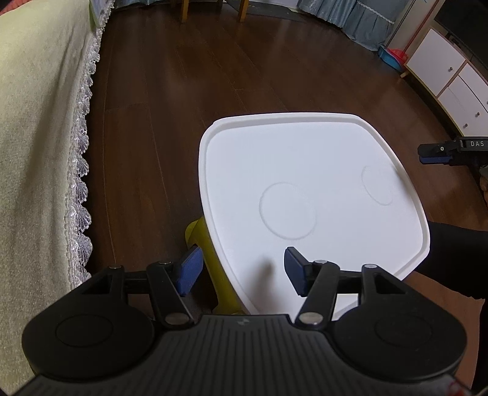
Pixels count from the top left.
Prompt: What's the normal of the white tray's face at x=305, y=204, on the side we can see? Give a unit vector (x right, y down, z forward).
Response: [0.23, -0.41, -0.88]

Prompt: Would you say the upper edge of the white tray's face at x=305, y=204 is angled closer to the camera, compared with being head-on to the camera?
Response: no

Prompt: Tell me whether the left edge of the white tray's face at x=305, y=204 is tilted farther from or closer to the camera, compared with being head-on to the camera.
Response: closer to the camera

